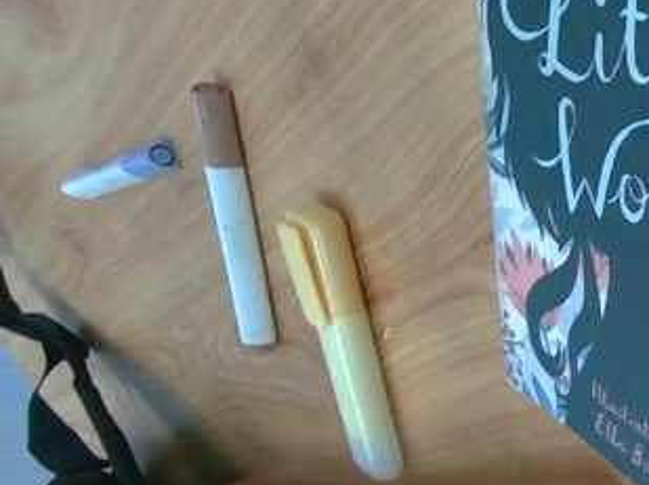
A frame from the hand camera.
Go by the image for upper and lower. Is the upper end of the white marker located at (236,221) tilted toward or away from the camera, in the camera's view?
toward
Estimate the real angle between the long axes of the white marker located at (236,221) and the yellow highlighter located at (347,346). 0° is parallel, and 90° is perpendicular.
12°
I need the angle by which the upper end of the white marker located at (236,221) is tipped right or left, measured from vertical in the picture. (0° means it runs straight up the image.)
11° left
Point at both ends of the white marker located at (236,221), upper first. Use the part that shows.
(210,85) and (259,348)
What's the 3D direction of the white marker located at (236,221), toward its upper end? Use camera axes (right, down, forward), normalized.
[-0.05, -0.86, -0.52]
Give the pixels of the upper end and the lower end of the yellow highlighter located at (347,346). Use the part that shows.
(306,206) and (387,479)
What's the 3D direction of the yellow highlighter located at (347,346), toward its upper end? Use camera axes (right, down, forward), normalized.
[-0.19, -0.91, -0.37]
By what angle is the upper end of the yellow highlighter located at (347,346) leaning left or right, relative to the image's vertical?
16° left
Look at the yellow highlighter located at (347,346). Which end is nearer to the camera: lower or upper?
upper
